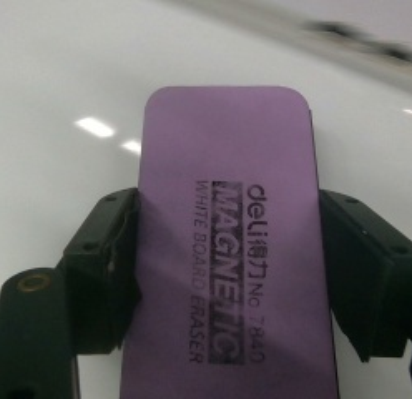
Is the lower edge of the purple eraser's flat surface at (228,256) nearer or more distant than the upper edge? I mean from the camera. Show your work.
Normal (right, down, forward): (-0.02, -0.30, -0.95)
Result: Nearer.

